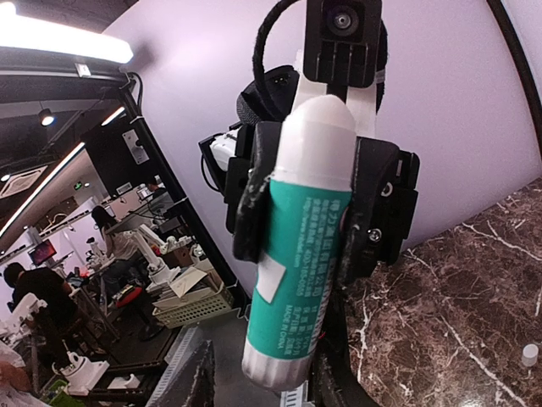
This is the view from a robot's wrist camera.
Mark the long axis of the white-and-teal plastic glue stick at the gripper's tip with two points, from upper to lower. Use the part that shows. <321, 94> and <275, 390>
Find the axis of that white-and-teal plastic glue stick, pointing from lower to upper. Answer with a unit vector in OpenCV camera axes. [0.12, -0.98, -0.14]
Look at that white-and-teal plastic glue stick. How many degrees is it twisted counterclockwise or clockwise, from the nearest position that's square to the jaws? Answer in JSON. {"direction": "CW", "degrees": 8}
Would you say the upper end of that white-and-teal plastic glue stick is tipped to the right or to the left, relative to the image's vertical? right
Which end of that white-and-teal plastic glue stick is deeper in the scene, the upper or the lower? lower
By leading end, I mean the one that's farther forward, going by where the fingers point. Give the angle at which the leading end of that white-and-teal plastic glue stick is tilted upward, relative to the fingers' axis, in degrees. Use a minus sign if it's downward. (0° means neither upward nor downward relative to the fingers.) 73
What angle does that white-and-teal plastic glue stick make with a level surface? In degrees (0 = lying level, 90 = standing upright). 55 degrees
